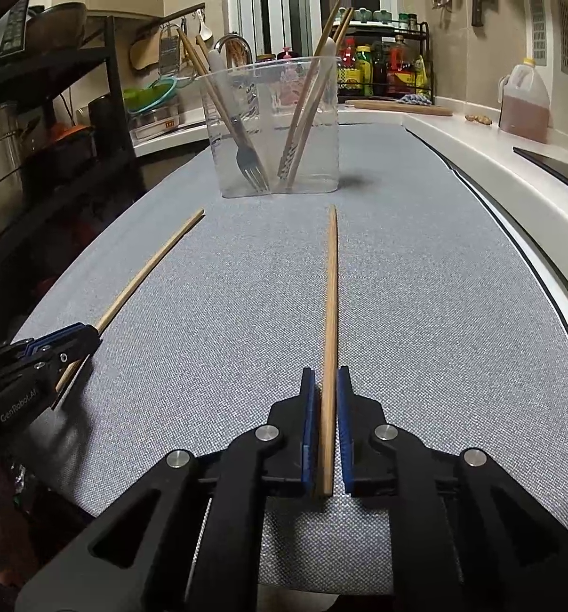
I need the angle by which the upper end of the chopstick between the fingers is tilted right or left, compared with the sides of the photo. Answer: Right by 2 degrees.
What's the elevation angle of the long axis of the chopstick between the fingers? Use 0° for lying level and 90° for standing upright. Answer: 1 degree.
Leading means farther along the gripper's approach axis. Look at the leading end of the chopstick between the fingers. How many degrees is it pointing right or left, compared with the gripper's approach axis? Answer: Right by 3 degrees.
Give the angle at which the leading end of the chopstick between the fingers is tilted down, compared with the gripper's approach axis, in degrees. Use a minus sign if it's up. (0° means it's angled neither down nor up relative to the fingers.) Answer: -28
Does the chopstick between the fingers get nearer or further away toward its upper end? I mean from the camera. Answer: Further away.
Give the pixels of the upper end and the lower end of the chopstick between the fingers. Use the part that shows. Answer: (x=334, y=206) and (x=325, y=496)
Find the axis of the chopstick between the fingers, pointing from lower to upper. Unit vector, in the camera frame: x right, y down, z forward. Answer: x=0.14, y=-0.67, z=0.73
